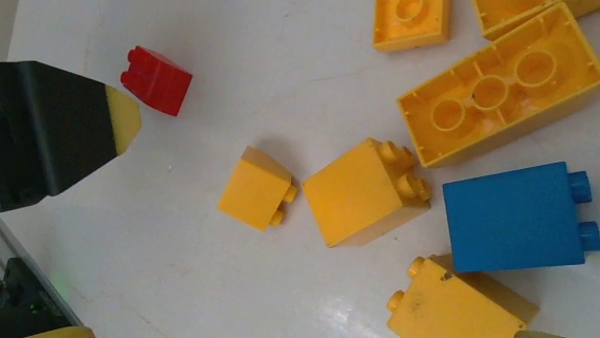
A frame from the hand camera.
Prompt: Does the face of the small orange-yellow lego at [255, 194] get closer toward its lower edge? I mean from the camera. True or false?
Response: false

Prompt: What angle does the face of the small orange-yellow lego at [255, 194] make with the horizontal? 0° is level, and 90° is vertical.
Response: 42 deg

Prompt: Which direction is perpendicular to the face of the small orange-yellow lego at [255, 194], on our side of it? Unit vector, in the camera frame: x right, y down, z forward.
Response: (-0.01, 0.27, -0.96)

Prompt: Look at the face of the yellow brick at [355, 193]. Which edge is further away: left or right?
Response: left

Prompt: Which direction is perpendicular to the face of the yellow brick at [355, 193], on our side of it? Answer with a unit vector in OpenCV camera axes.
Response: (-0.58, -0.10, -0.81)

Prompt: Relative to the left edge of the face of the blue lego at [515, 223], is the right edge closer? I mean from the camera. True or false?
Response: true

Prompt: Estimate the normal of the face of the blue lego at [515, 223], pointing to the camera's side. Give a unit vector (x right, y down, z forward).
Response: (-0.58, -0.11, -0.80)

